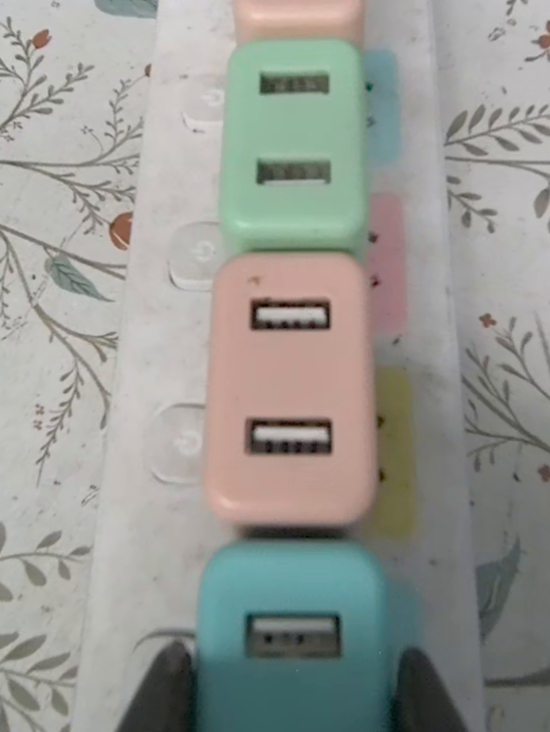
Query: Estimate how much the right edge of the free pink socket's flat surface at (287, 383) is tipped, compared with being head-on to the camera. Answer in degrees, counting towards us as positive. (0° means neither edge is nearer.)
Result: 3
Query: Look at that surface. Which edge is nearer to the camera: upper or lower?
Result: The lower edge.
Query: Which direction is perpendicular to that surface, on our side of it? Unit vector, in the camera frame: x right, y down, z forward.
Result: x=-0.06, y=-0.31, z=-0.95
